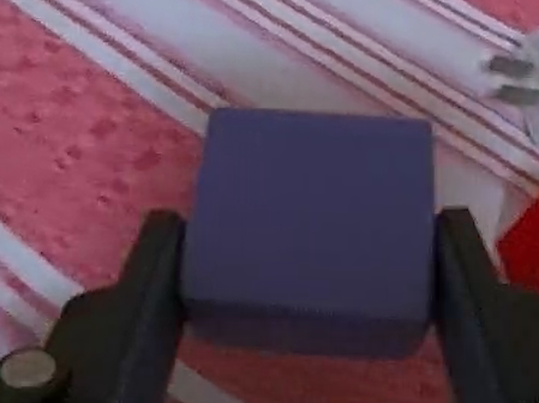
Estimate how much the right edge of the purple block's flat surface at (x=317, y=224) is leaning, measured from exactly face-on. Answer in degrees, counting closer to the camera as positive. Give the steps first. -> Normal (right, down, forward): (-0.07, -0.42, -0.91)
Result: 1
